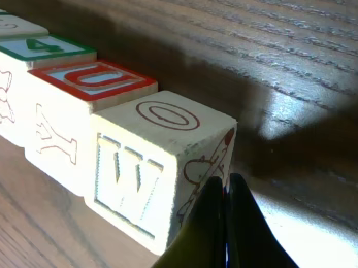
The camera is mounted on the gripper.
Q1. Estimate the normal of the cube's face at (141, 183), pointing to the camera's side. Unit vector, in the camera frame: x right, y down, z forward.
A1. (-0.57, 0.26, -0.78)

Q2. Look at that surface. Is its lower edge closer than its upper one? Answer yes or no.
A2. No.

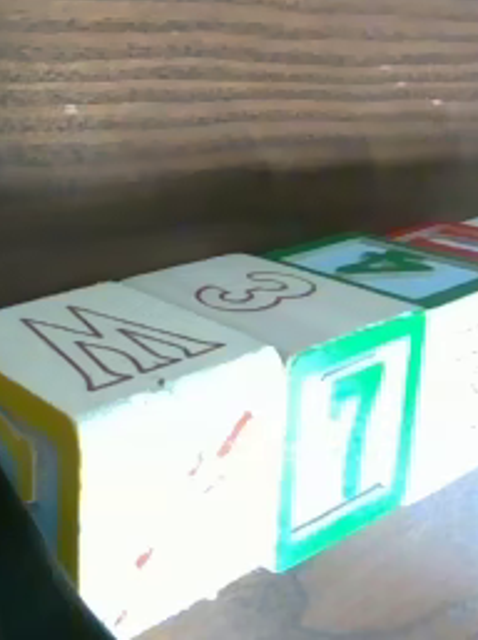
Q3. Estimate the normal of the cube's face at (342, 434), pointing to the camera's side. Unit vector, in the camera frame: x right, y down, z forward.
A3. (0.75, 0.30, -0.59)

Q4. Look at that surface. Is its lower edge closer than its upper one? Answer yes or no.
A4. No.

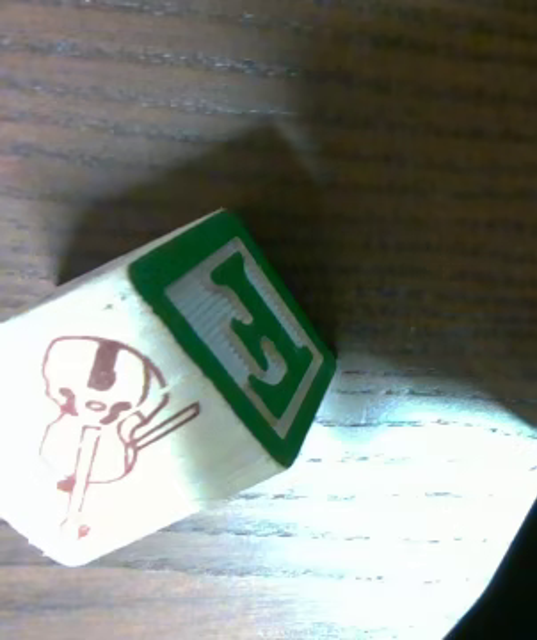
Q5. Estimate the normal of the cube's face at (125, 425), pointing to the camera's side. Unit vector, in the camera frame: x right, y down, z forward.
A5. (-0.30, 0.36, -0.88)

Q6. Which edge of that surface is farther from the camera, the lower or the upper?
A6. Lower.

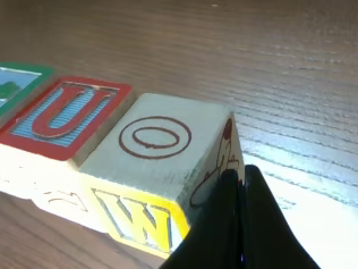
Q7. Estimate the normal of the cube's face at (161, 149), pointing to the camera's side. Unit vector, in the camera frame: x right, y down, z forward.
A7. (-0.18, -0.71, -0.68)

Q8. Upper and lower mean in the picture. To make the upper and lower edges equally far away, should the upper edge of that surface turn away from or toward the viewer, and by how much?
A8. Turn it 45 degrees toward the viewer.

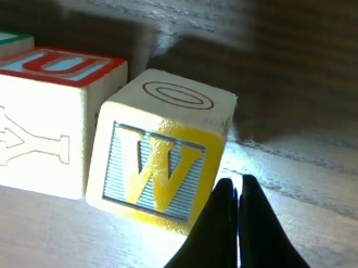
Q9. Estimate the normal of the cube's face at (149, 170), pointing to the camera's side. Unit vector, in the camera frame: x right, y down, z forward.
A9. (-0.21, 0.33, -0.92)

